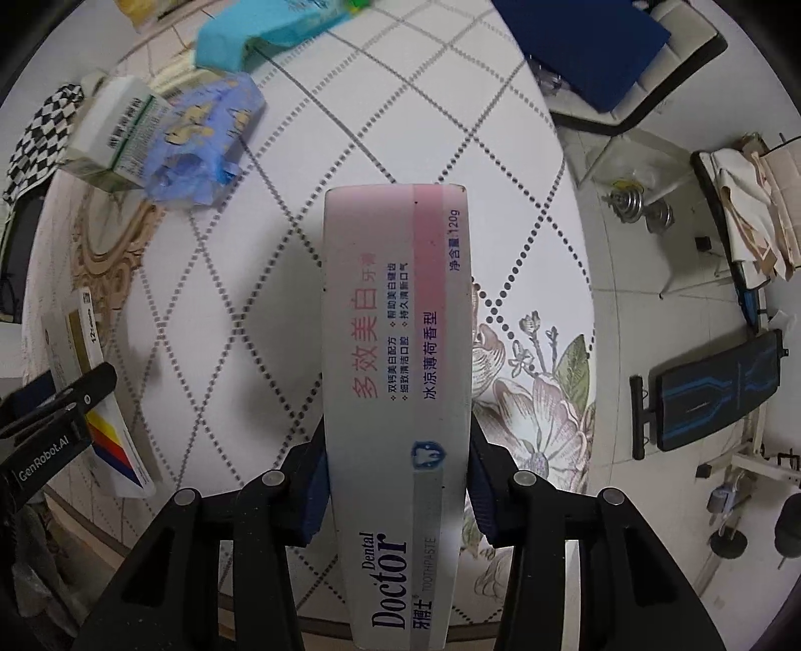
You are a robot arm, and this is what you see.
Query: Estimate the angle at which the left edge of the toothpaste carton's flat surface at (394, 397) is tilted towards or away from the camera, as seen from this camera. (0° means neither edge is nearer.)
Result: Away from the camera by 3 deg.
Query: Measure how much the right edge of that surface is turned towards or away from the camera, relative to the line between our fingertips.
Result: Towards the camera by 3 deg.
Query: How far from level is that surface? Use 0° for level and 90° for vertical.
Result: 4 deg.
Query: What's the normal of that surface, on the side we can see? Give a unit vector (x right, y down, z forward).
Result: (-0.04, 0.00, -1.00)
